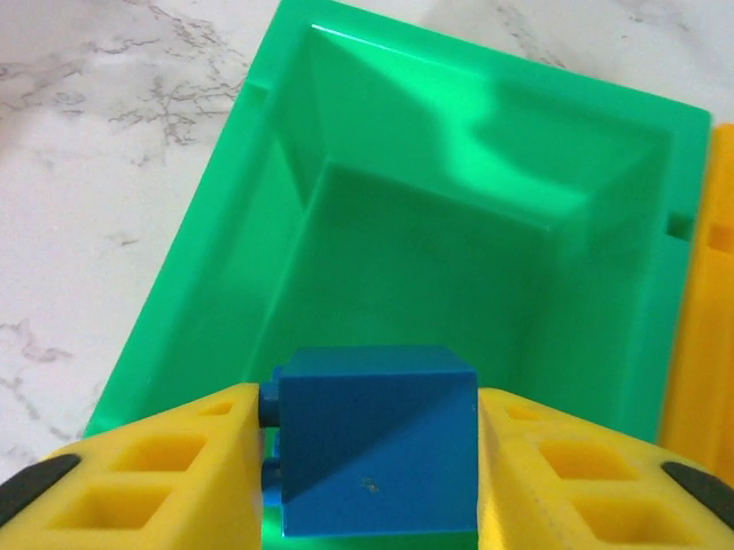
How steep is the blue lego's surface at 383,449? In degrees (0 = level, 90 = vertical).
14°
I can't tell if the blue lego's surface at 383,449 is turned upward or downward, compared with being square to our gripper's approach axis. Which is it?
upward
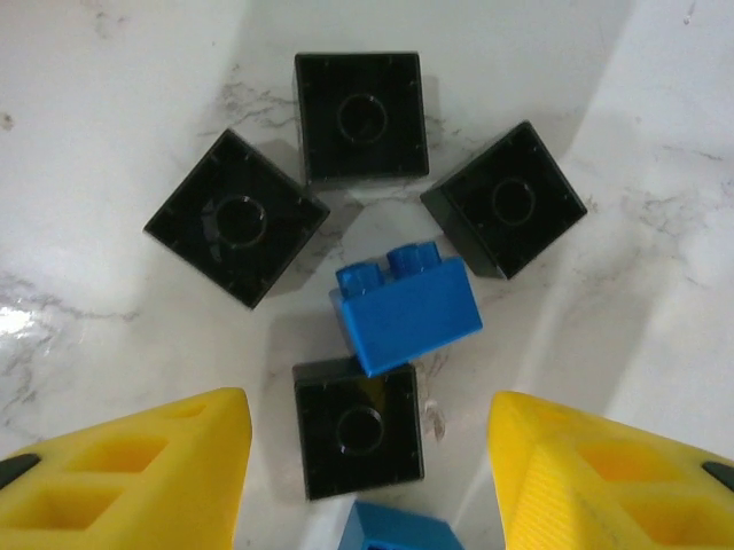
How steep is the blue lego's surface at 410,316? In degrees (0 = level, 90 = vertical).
2°
